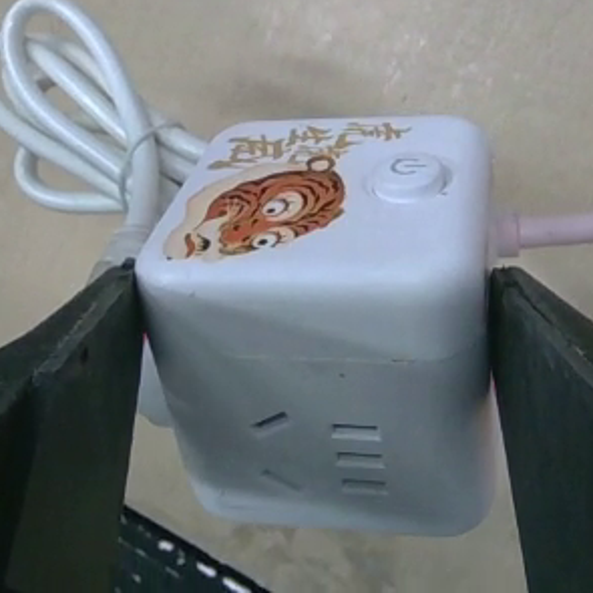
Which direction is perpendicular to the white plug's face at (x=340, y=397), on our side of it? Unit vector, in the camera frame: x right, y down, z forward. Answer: [-0.19, 0.61, -0.77]
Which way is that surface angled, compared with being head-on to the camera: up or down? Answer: Down.
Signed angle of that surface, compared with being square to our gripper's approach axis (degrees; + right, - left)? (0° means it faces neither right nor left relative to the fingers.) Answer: -10
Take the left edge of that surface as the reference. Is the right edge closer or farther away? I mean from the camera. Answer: Closer.
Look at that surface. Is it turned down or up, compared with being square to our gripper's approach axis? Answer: Up.
